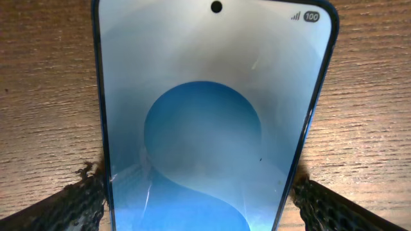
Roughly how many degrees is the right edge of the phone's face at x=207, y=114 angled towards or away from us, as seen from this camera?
0°
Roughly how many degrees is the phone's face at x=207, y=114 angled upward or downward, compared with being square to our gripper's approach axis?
Upward by 6°
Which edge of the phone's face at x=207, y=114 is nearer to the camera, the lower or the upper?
The upper edge
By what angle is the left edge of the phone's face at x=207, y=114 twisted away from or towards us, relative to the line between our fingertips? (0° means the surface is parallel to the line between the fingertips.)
0°
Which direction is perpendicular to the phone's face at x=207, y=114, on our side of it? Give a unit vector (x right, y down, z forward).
[0.00, 0.35, -0.94]
